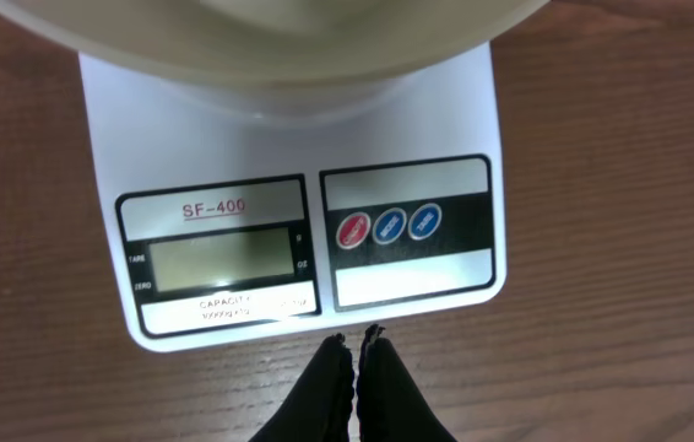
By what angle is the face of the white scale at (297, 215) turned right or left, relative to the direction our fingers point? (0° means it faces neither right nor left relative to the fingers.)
right by 8°
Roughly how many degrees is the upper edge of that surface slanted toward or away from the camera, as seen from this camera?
toward by 6°
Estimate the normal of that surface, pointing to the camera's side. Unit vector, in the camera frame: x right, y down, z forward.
(0.10, 0.12, -0.99)
